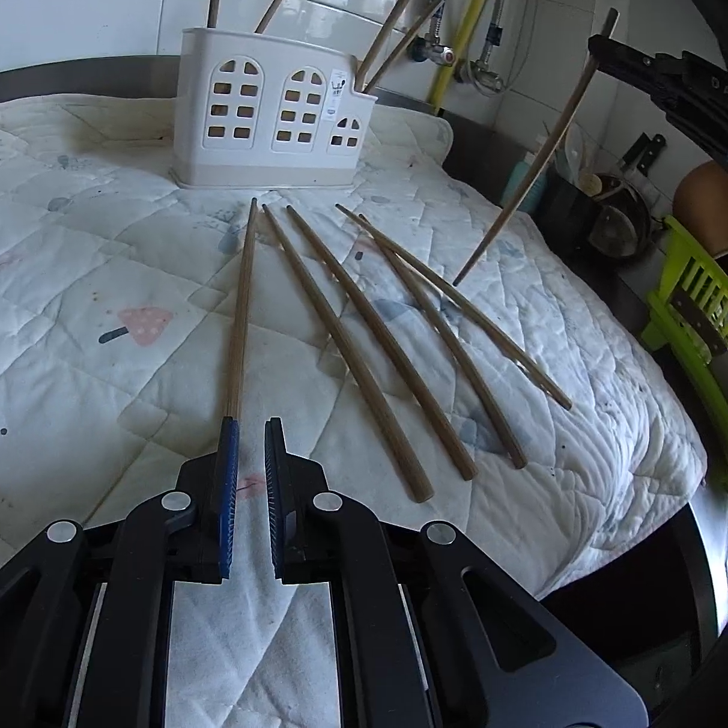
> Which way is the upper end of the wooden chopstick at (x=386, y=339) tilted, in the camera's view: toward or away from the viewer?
away
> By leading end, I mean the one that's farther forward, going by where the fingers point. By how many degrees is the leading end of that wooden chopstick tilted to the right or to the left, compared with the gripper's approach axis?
19 degrees left
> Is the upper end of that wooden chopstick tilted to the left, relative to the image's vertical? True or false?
true
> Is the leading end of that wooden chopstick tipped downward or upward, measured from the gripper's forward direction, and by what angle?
32 degrees up
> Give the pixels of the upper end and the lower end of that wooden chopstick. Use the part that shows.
(x=288, y=206) and (x=471, y=479)
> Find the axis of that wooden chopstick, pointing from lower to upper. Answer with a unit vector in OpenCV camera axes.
[-0.45, -0.75, 0.48]
